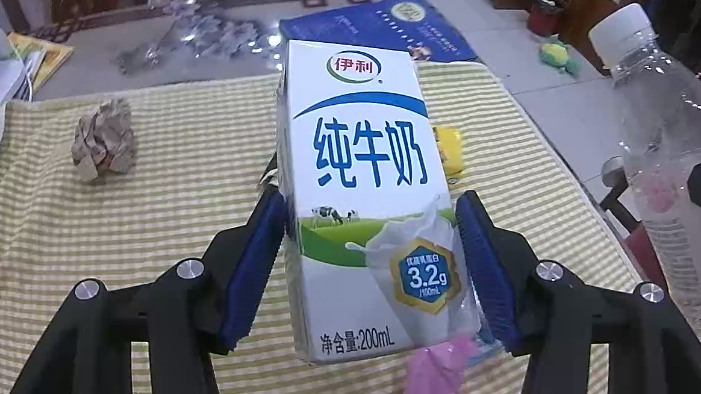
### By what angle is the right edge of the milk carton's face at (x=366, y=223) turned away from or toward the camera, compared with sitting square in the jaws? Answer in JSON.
{"direction": "away", "degrees": 18}

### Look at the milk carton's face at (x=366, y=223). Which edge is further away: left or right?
right

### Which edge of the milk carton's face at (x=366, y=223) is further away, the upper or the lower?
upper

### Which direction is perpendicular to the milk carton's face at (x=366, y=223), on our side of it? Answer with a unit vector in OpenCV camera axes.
(0.28, -0.31, -0.91)

